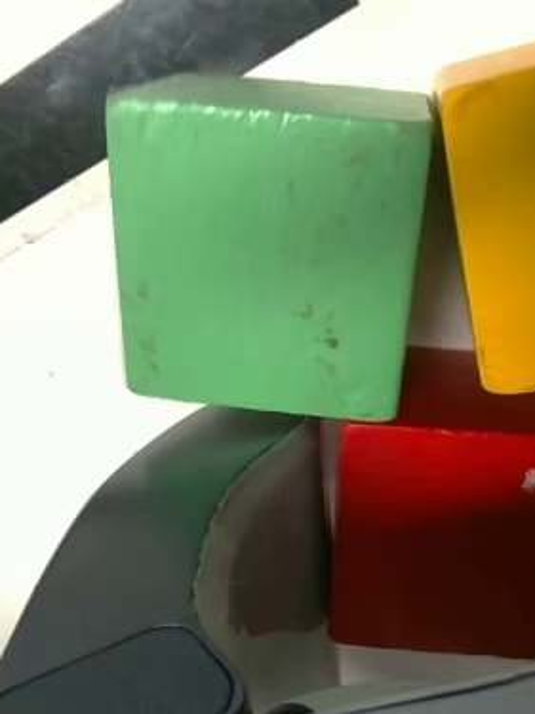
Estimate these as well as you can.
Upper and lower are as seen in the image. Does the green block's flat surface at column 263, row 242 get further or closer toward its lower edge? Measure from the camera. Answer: Further.
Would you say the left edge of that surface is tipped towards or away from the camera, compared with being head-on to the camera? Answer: Away.
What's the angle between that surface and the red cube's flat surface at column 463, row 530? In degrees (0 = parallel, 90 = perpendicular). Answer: 2 degrees.
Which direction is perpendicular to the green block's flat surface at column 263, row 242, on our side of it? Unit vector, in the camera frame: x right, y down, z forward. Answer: x=-0.17, y=0.33, z=-0.93
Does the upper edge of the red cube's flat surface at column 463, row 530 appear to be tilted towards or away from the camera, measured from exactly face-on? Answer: Towards.
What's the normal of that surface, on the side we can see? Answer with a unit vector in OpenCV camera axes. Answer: x=-0.17, y=0.30, z=-0.94
